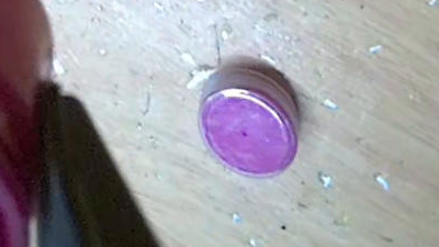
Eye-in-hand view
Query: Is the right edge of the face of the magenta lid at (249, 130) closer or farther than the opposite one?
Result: Closer.
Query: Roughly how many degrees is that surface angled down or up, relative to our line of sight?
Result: 33° down.
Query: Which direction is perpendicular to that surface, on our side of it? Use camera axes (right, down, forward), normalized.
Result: x=-0.15, y=0.53, z=-0.83
